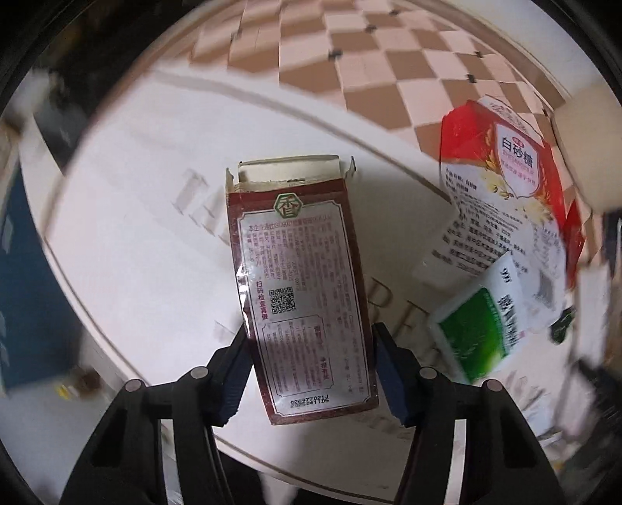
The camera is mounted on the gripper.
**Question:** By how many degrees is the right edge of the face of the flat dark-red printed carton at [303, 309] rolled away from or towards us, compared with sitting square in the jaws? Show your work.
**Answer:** Normal (right, down, forward): (0.03, -0.12, -0.99)
Line between the fingertips: (1.00, 0.01, 0.01)
Result: away by 2°

